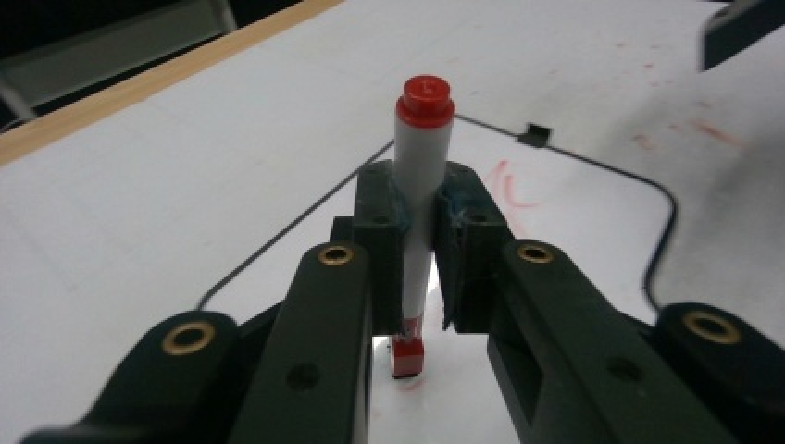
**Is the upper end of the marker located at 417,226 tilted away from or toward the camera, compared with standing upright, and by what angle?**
13° away

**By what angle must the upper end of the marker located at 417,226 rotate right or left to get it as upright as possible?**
turn it 5° left

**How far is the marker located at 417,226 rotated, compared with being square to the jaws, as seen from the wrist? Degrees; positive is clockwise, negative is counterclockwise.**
1

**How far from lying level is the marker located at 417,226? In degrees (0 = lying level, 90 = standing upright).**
76°

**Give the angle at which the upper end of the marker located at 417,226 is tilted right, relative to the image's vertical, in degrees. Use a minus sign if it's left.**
3

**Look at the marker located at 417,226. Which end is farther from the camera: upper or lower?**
lower

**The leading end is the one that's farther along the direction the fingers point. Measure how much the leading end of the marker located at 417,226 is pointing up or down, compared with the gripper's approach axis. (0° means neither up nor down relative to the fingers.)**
74° down

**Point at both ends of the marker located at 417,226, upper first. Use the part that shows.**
425,76 and 409,377

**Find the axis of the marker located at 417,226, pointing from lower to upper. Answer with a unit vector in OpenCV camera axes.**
(0.01, -0.83, -0.55)

